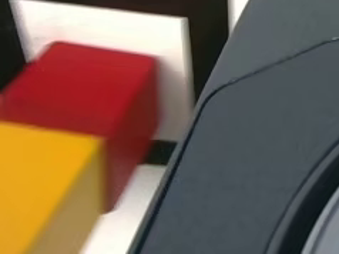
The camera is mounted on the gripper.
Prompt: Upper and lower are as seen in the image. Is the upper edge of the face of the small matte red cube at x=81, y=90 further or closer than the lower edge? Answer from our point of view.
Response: further

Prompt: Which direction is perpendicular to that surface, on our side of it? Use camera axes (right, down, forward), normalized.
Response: x=-0.04, y=-0.66, z=-0.75

